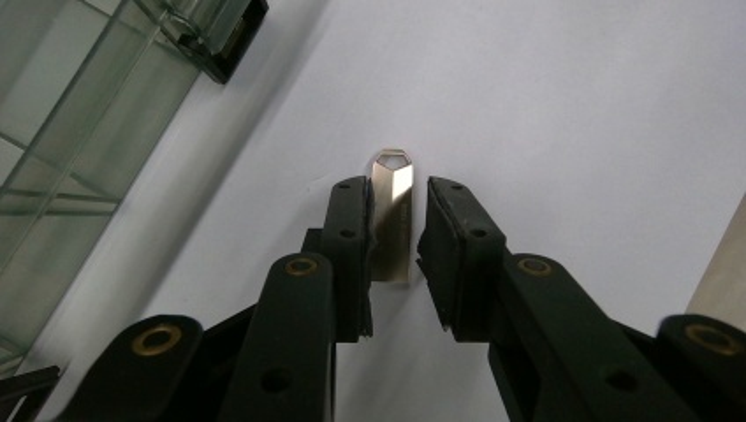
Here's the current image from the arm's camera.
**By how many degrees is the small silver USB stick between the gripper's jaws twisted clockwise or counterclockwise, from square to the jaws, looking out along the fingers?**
2° clockwise

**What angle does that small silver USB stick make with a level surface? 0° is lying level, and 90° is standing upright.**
6°

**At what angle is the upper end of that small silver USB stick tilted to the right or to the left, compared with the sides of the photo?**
2° to the right

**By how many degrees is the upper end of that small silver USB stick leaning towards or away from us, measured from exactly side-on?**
5° towards us

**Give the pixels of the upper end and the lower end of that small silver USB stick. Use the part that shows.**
(392,150) and (388,281)

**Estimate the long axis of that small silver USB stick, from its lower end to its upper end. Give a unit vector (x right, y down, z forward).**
(0.03, -1.00, -0.07)

